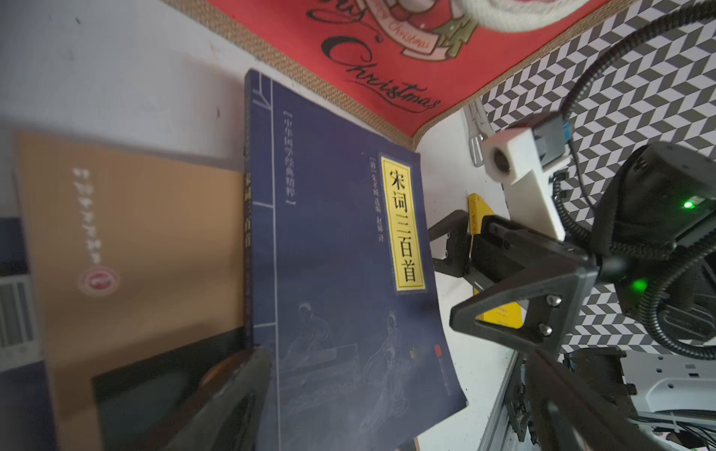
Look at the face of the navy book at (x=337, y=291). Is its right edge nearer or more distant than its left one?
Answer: More distant
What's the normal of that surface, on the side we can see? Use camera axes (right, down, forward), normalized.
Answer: [0.63, -0.27, -0.73]
